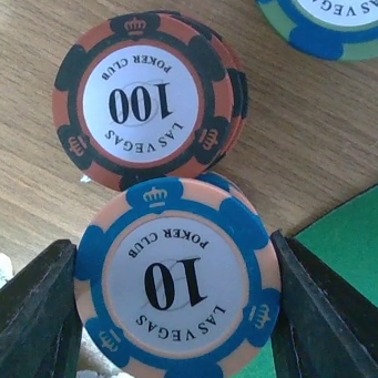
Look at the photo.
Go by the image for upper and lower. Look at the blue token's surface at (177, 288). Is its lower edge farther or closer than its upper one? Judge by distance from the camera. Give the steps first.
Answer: Normal (right, down, forward): (-0.07, 0.16, -0.98)
Result: farther
